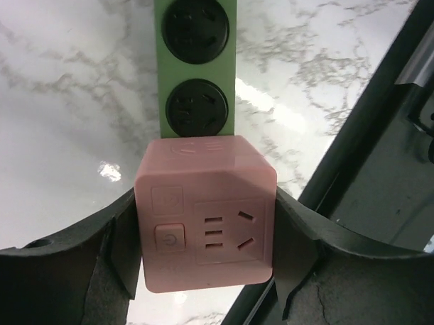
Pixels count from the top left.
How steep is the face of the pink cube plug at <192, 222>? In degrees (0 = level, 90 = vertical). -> 4 degrees
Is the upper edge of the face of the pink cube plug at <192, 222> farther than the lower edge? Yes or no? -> No
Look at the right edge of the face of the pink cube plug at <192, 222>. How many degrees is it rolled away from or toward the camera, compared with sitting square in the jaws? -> Away from the camera by 8 degrees
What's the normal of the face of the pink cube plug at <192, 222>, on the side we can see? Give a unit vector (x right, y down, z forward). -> [0.15, 0.24, -0.96]
